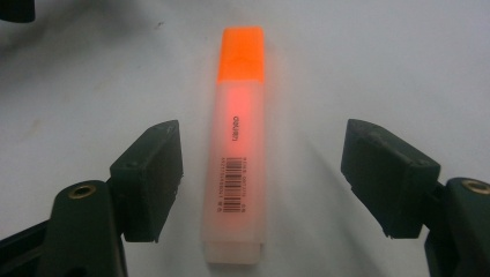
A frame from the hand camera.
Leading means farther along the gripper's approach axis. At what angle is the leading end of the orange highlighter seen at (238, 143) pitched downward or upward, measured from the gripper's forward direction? Up by 45°
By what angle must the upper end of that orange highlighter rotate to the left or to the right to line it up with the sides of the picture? Turn it left by 2°
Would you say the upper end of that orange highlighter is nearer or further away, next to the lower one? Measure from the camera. Further away
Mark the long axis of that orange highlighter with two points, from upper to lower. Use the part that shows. (242, 26) and (234, 263)
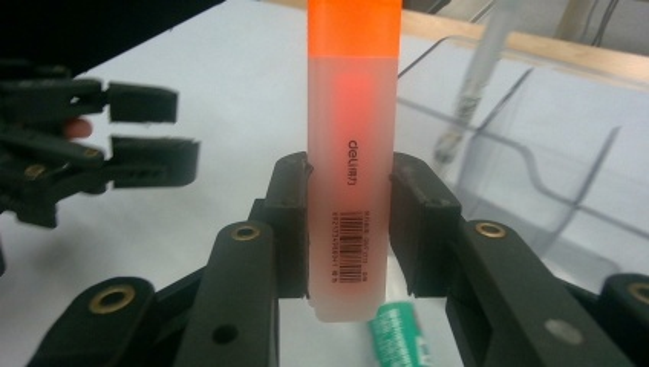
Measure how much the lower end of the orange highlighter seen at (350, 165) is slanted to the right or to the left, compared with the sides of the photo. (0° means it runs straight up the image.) Left by 3°
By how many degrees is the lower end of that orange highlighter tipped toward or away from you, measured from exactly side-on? Away by 9°
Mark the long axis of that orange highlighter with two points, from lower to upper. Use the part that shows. (342, 321) and (357, 0)
